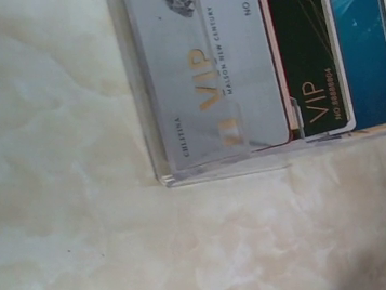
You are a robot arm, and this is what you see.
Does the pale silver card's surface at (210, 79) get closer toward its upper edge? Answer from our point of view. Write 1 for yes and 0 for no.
0
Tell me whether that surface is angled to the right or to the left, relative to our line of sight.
left
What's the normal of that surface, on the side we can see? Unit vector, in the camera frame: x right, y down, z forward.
(-0.25, -0.10, -0.96)
